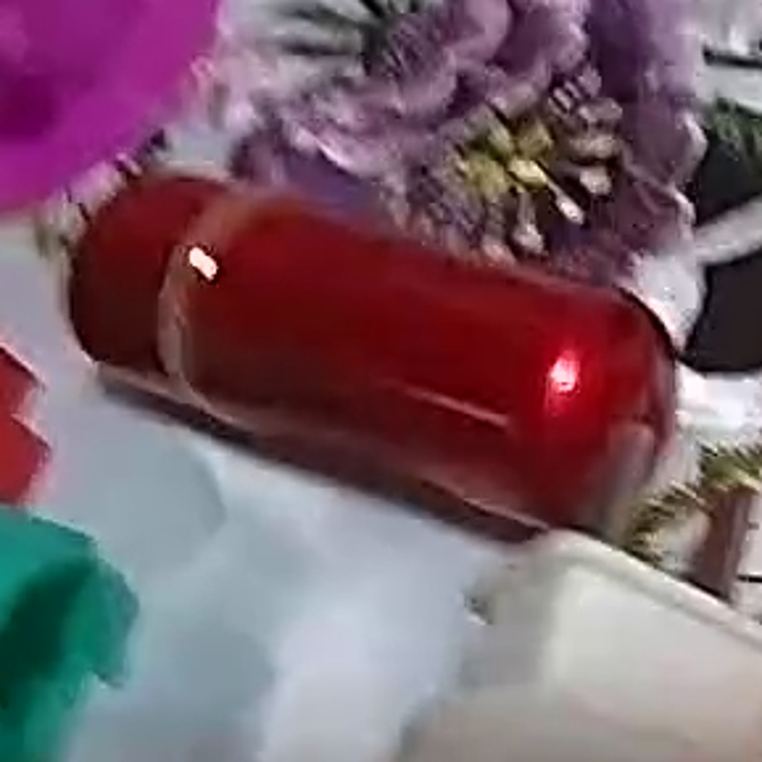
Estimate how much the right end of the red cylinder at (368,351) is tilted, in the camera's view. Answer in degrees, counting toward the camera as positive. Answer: 28
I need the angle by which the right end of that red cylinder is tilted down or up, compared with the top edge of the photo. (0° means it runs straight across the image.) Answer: down by 18°
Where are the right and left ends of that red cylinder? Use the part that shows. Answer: (663,449) and (73,260)
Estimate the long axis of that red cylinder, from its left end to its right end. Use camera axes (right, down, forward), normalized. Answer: (0.85, 0.28, -0.44)
